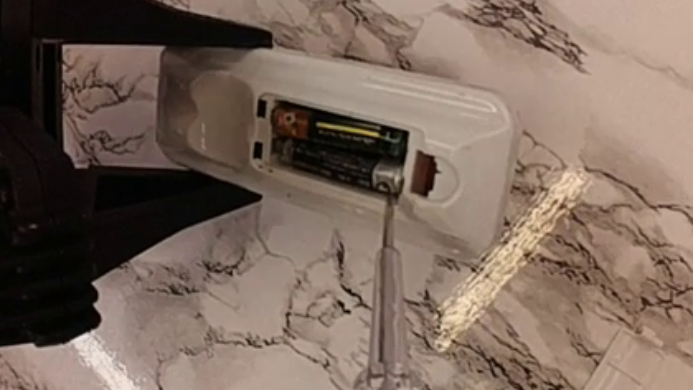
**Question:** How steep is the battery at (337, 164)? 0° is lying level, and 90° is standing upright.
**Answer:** 17°

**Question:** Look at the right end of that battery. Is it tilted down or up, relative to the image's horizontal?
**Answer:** down

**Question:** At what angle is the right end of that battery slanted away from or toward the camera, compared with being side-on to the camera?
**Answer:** toward the camera by 30°

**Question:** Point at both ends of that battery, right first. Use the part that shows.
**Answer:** (400, 180) and (274, 147)

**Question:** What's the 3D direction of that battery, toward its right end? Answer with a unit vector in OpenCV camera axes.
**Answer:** [0.85, 0.24, -0.46]

